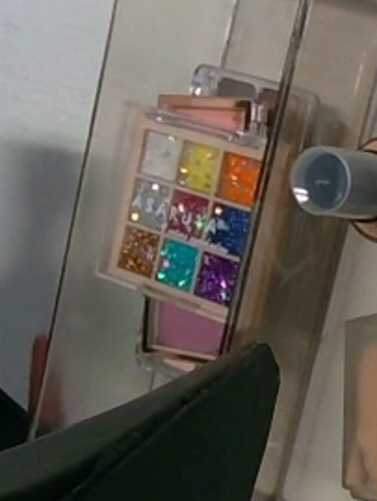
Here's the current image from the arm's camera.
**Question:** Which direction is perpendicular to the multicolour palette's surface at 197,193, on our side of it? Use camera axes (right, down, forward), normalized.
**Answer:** (-0.66, 0.01, -0.75)

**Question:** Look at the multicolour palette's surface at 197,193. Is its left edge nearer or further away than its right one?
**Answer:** Further away.

